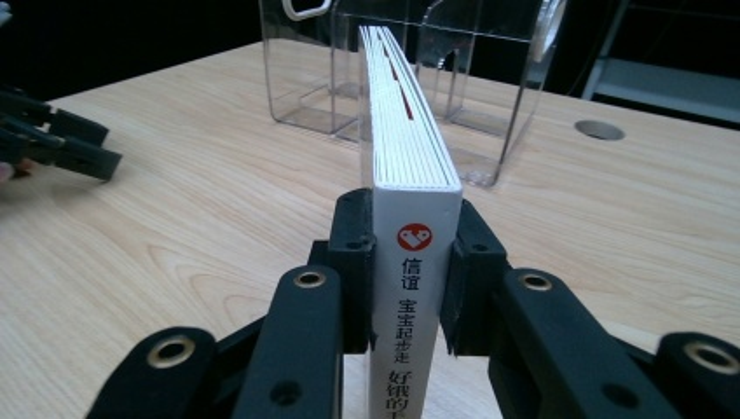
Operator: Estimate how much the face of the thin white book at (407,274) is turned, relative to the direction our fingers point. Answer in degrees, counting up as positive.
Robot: -11
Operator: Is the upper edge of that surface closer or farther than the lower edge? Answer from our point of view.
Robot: closer
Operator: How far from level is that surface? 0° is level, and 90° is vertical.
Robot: 81°
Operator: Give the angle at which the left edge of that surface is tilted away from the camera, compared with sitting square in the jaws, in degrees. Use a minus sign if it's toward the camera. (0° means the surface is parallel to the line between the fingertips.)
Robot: -2
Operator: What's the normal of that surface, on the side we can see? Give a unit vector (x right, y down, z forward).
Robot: [0.04, 0.48, -0.88]
